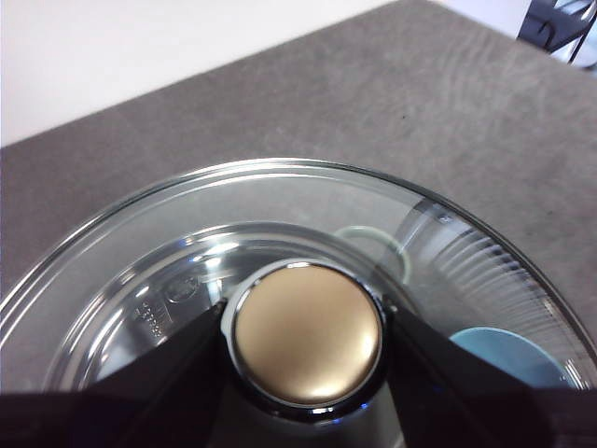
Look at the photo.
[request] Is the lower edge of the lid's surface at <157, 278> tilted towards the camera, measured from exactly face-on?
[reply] yes
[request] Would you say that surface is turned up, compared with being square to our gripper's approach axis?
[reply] yes
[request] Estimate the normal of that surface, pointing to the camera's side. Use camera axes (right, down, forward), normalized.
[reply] [0.17, -0.35, -0.92]
